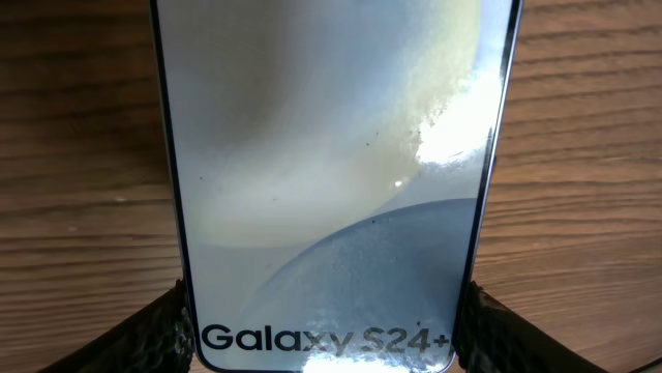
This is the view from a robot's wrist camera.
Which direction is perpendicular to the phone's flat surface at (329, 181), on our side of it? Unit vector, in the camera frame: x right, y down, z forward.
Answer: [0.04, 0.34, -0.94]
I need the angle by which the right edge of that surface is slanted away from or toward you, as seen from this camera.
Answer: 2° away from me
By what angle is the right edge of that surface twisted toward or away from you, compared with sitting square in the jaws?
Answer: 3° away from me
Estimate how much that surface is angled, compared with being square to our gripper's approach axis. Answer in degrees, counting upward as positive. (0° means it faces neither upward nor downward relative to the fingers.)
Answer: 6
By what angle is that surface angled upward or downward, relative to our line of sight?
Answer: 19° downward
